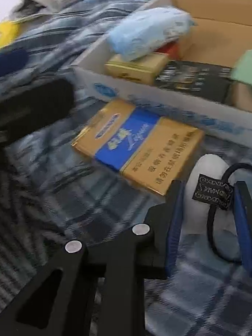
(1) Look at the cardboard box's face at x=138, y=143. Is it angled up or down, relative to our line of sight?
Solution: up
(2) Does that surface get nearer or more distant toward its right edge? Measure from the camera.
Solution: nearer
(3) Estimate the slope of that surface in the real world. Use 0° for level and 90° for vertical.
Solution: 6 deg
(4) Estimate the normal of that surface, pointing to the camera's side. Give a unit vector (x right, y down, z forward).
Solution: x=-0.26, y=-0.49, z=-0.83
